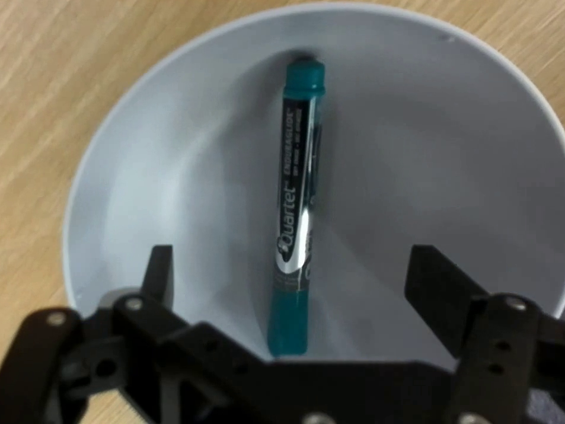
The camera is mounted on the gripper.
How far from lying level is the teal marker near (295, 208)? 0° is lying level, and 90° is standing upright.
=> 3°.
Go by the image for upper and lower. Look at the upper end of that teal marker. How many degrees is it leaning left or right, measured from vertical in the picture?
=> 4° right.
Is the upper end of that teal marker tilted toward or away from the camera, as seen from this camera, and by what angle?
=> 26° toward.
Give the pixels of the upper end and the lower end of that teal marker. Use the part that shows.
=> (305, 58) and (285, 357)
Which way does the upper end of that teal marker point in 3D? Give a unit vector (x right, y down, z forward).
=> (0.05, -0.92, -0.40)
